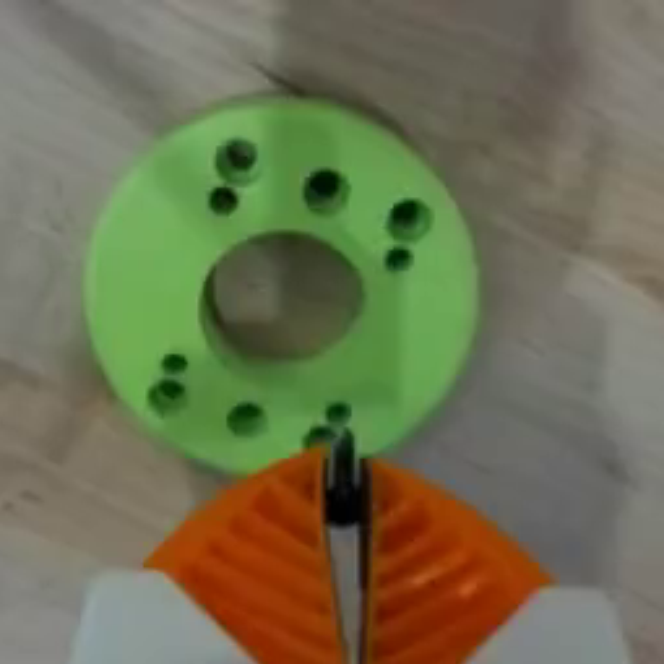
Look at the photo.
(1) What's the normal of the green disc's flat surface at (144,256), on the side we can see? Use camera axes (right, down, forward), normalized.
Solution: (0.05, 0.38, -0.92)
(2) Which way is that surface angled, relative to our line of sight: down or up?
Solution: Down
